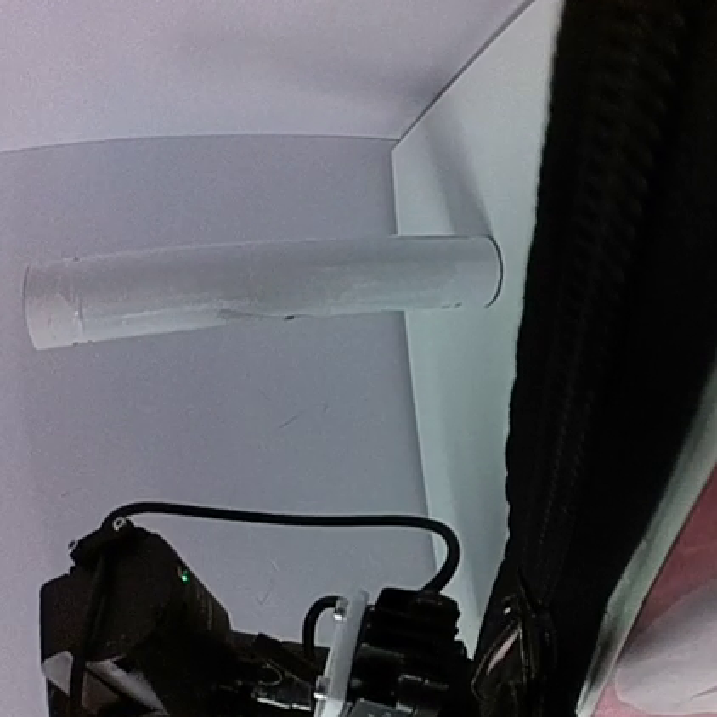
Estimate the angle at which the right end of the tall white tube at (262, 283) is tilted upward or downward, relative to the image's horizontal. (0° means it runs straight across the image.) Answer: 4° upward
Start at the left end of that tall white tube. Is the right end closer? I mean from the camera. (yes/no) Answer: no
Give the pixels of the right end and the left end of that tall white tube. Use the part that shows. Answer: (500, 272) and (24, 310)
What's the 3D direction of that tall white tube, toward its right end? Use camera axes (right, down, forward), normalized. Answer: x=0.95, y=-0.10, z=0.29
